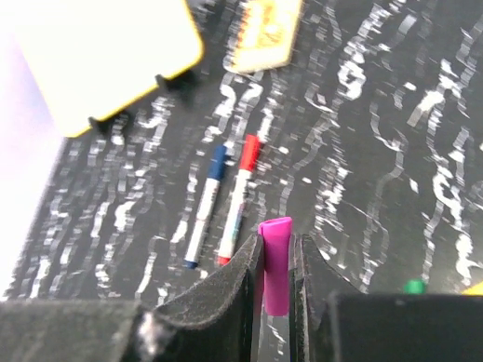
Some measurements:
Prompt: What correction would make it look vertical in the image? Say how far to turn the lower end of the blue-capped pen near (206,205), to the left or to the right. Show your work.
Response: Ends: lower (188,267); upper (223,144)
Result: turn it 16 deg to the right

